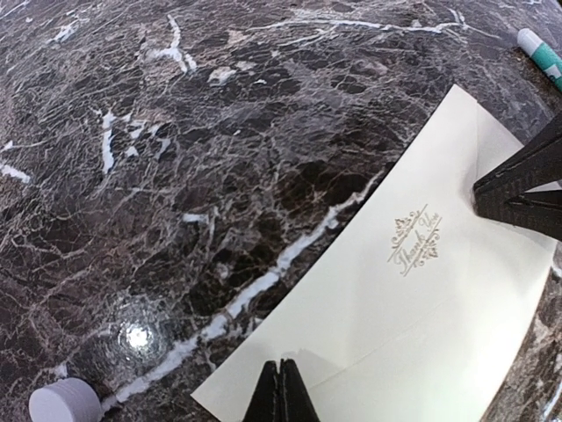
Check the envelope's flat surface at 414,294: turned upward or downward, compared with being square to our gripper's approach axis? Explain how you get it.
Normal (right, down, forward): [0.04, -0.35, -0.94]
Fingers: [-0.02, -0.40, 0.92]
Result: up
